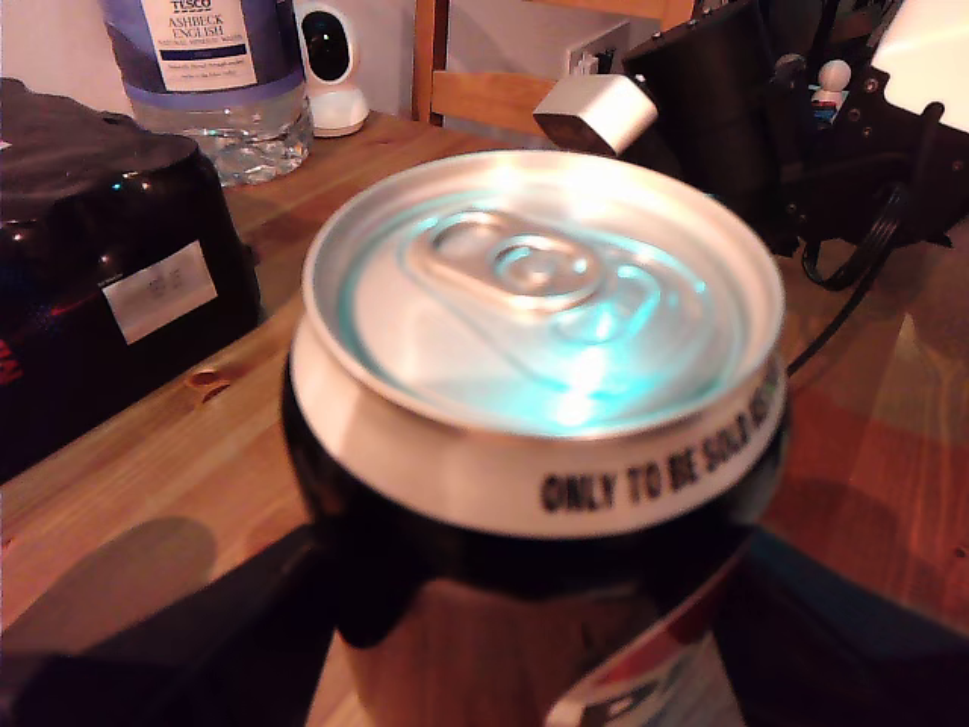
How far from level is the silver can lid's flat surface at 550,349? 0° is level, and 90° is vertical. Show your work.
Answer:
Normal (right, down, forward): x=-0.02, y=-0.72, z=-0.69
Up: x=-0.01, y=-0.77, z=-0.63
Result: 4 degrees.
